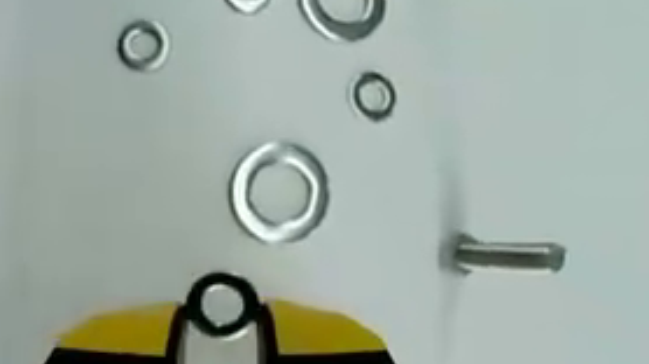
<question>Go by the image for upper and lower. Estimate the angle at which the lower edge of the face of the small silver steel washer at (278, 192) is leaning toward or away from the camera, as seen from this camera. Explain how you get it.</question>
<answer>Normal (right, down, forward): (0.26, -0.08, -0.96)
Result: toward the camera by 3 degrees</answer>
